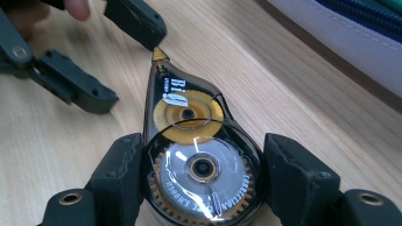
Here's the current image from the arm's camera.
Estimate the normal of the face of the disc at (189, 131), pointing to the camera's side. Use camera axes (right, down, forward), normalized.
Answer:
x=0.01, y=-0.64, z=-0.77
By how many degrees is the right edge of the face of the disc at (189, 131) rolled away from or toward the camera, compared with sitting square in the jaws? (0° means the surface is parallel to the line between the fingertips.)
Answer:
toward by 3°
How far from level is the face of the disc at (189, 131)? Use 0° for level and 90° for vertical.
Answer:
7°
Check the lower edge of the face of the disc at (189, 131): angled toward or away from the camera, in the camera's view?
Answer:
toward
